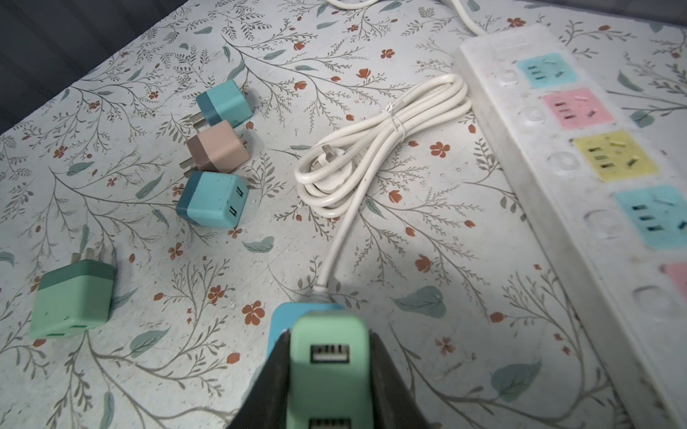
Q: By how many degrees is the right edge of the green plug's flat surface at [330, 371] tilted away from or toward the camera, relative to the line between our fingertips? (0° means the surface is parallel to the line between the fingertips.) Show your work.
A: Normal (right, down, forward): (0.04, -0.31, -0.95)
Line between the fingertips: (1.00, 0.00, 0.06)
Result: Toward by 1°.
